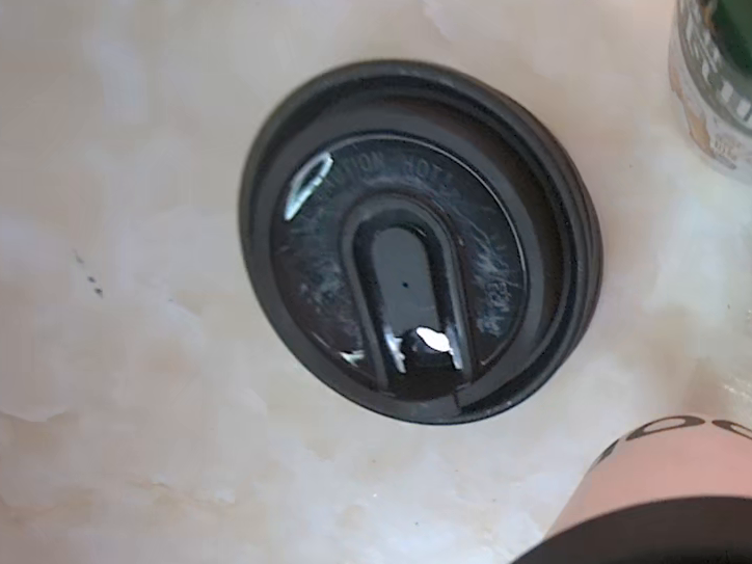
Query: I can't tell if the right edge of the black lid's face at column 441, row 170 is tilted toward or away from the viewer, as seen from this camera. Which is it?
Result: Toward the viewer
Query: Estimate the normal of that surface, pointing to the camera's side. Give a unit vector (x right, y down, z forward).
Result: (-0.35, 0.18, -0.92)
